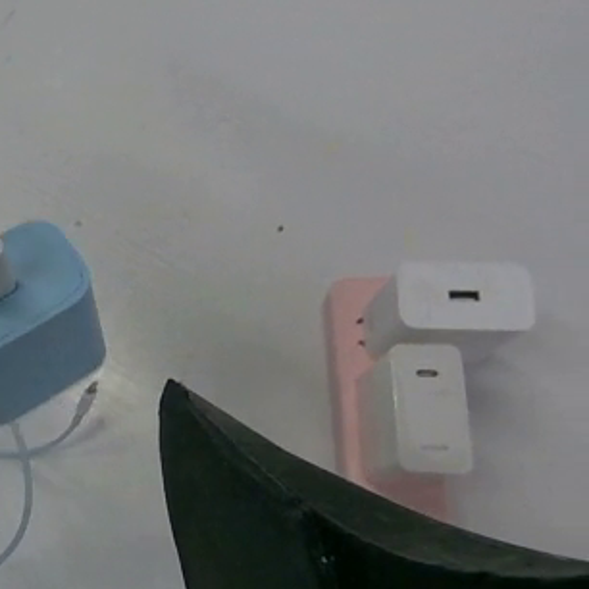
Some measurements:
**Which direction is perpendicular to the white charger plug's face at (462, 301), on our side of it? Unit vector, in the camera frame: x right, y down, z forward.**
x=0.17, y=-0.35, z=-0.92

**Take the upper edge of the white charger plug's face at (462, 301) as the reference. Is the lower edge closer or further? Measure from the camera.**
closer

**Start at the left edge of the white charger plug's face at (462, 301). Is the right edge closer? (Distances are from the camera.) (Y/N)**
N

